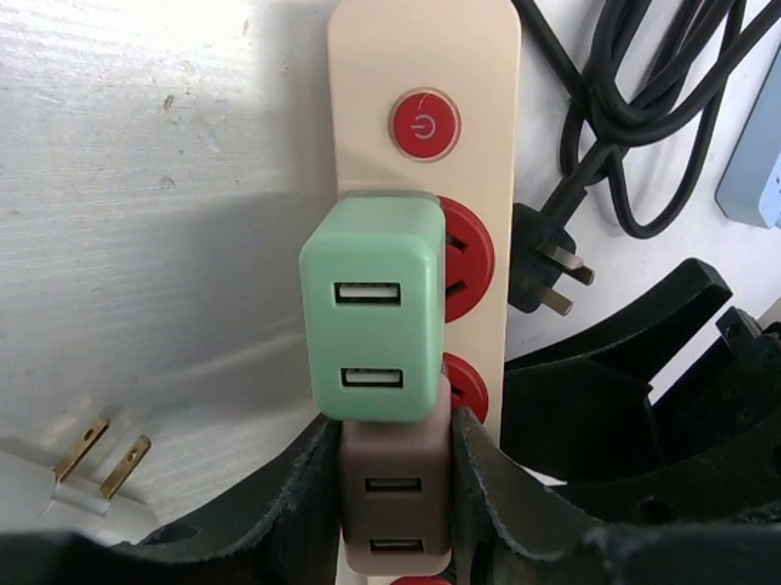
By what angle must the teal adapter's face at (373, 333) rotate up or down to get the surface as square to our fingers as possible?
Turn it 24° down.

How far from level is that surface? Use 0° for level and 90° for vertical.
38°.

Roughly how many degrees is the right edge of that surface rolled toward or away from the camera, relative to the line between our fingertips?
2° away.

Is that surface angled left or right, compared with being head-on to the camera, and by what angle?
3° left.

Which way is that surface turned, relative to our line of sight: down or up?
Down.

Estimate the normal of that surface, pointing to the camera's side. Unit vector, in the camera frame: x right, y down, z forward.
[-0.02, 0.37, -0.93]

